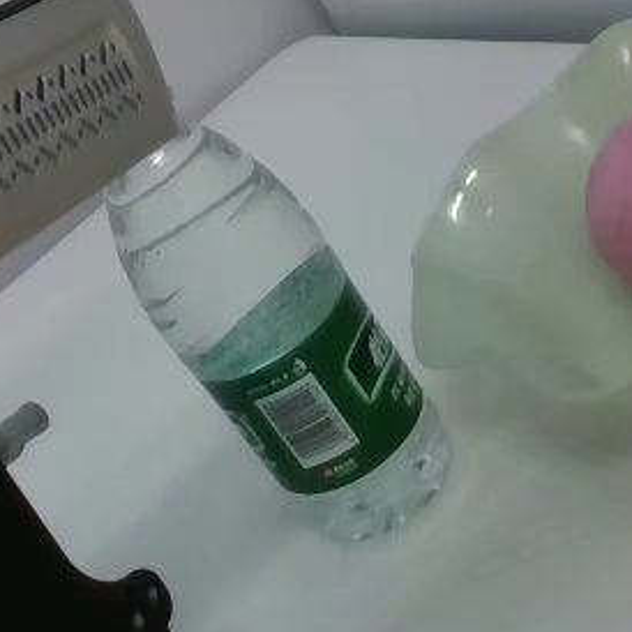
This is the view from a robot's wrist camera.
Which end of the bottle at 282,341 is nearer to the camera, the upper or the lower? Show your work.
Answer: Ends: upper 147,156; lower 411,518
Axis, lower to upper (right, down, forward): [-0.55, -0.77, -0.34]
Result: upper
